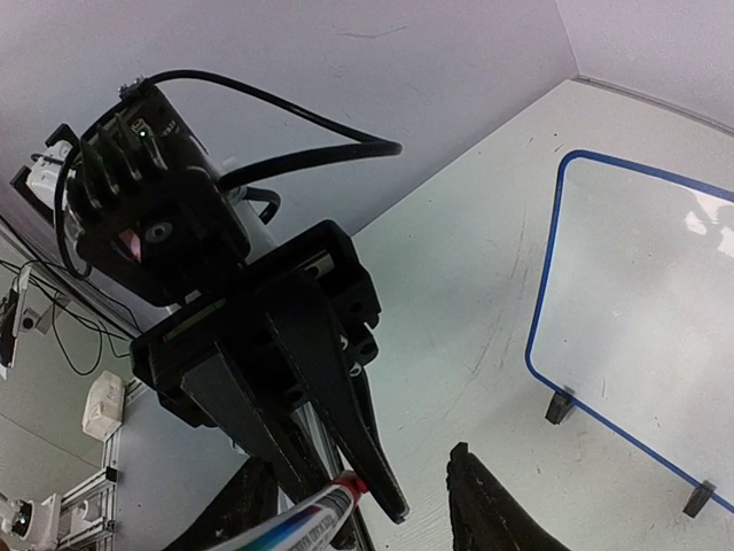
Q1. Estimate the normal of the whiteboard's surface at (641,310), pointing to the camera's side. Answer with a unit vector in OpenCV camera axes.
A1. x=-0.85, y=0.25, z=-0.46

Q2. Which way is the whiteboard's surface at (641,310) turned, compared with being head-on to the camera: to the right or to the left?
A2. to the left

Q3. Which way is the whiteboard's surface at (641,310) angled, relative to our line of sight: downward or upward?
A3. downward

